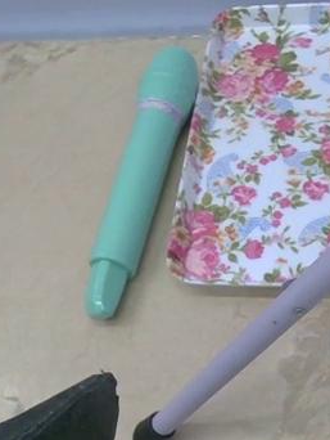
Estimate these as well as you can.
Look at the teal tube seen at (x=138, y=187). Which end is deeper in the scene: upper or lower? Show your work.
Ends: upper (x=182, y=48); lower (x=97, y=319)
Axis, lower to upper (right, down, forward): x=0.24, y=-0.83, z=0.51
Result: Upper.
